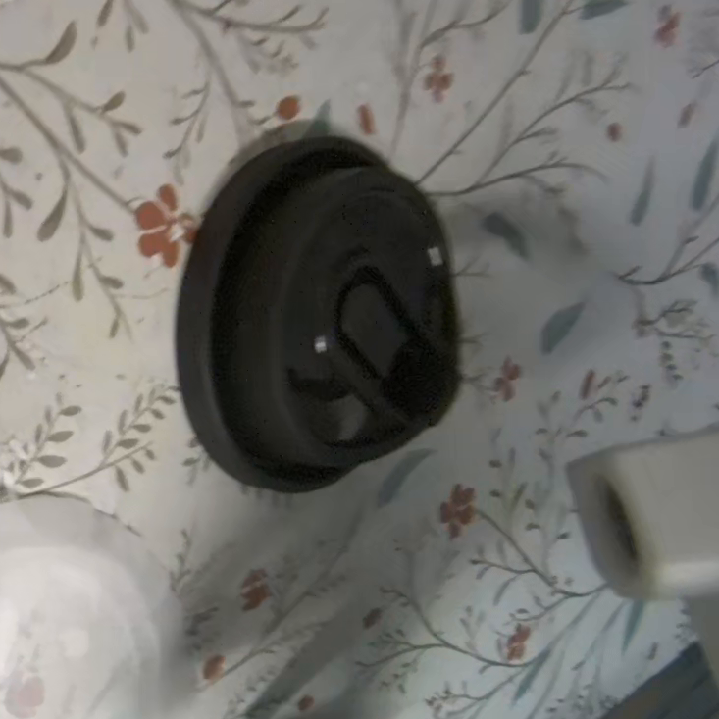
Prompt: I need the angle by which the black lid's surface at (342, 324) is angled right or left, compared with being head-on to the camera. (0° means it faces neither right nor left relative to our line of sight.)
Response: 54° right

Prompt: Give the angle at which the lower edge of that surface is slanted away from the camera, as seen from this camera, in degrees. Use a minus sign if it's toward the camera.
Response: 2

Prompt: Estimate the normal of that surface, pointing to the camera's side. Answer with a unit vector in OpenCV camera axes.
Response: x=0.82, y=0.05, z=-0.57

